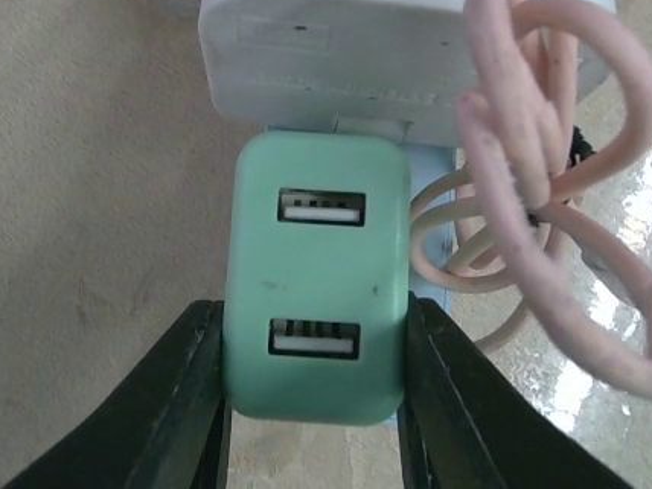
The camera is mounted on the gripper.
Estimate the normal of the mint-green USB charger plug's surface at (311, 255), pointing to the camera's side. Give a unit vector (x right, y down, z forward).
[0.07, -0.08, -0.99]
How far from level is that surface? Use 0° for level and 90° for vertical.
3 deg
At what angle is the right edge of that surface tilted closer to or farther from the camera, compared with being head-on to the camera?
2 deg farther from the camera
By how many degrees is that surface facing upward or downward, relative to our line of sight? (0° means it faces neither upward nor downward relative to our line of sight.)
4 deg upward
